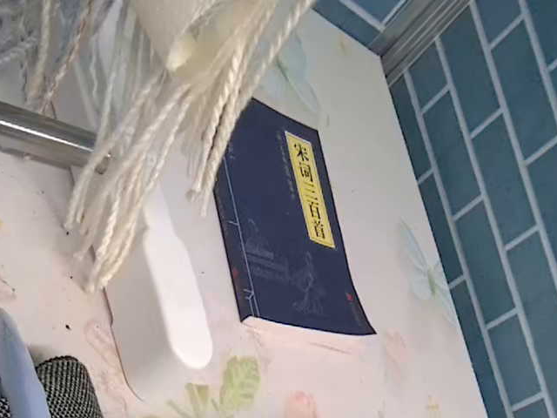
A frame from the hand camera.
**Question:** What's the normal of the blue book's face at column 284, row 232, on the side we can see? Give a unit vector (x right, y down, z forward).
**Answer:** [0.66, -0.57, -0.50]

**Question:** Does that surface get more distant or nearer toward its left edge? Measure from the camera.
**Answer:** Nearer.

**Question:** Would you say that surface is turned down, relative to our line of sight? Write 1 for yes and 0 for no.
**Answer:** 0

